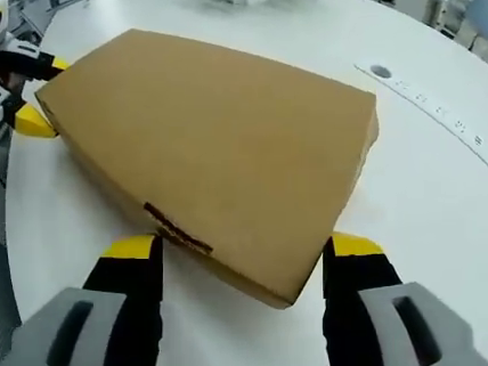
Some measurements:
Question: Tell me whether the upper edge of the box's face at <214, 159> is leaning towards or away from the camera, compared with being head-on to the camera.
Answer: Away.

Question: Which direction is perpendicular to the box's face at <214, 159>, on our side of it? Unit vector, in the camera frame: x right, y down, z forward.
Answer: x=-0.05, y=-0.51, z=-0.86

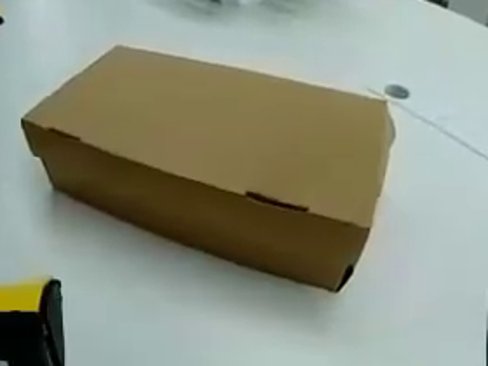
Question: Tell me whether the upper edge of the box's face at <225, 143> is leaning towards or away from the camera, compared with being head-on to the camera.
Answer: Away.

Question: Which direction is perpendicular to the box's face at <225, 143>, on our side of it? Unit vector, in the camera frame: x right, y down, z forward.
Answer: x=0.01, y=-0.70, z=-0.72

